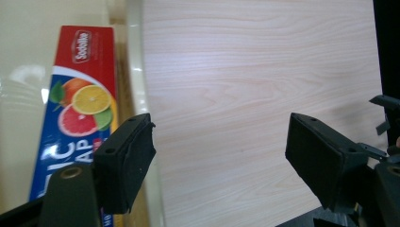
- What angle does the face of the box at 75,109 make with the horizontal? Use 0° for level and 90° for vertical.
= 25°
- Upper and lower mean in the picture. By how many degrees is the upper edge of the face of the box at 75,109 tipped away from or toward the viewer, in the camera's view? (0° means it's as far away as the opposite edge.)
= 25° away
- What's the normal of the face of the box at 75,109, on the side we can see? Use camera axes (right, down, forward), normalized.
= (0.19, -0.38, -0.90)
